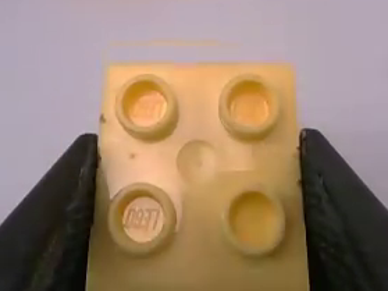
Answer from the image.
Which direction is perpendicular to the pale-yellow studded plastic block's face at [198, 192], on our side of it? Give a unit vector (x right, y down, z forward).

x=-0.04, y=-0.16, z=-0.99

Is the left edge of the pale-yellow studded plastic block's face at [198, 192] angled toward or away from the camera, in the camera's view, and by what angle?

2 degrees away

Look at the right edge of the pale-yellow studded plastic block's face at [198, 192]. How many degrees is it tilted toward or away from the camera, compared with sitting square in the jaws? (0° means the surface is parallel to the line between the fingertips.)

1 degree toward

